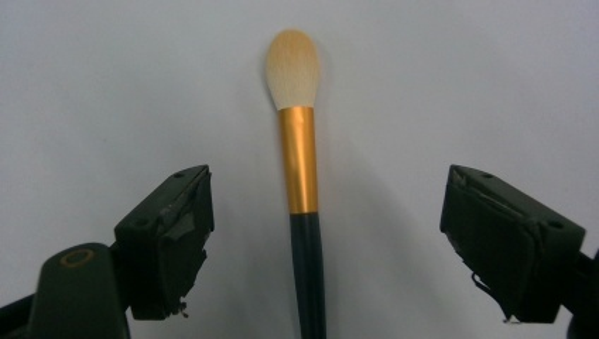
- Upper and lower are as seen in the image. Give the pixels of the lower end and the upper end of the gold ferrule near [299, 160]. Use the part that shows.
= [304, 213] and [294, 106]
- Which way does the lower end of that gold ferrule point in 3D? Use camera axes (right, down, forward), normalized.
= x=0.09, y=0.99, z=-0.09
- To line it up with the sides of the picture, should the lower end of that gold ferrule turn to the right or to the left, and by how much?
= Turn it 5° left
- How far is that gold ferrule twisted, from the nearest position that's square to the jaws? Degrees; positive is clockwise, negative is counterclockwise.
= -6
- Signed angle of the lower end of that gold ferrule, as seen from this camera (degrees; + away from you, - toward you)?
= -7
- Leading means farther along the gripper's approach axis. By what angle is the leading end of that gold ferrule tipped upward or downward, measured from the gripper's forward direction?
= 67° up
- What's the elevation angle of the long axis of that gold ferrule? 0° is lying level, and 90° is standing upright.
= 1°
